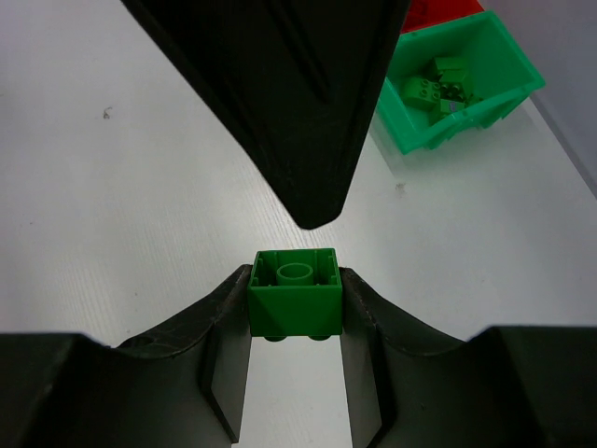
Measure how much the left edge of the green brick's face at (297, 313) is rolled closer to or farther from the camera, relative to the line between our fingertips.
1° farther
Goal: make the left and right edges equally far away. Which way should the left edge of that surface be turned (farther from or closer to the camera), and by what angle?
Turn it 2° closer to the camera
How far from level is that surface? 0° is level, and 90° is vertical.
38°
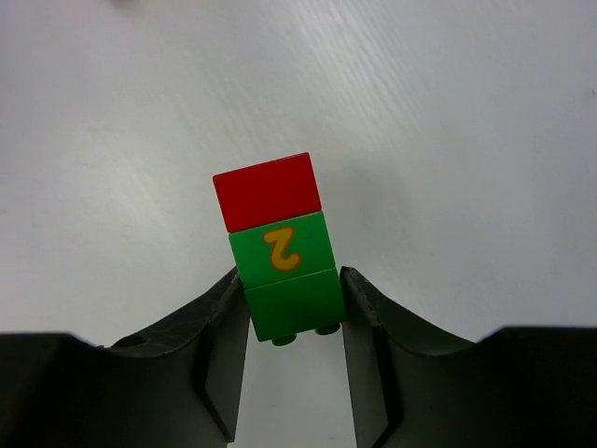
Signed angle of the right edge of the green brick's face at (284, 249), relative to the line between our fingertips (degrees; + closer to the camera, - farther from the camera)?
-3
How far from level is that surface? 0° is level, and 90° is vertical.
8°
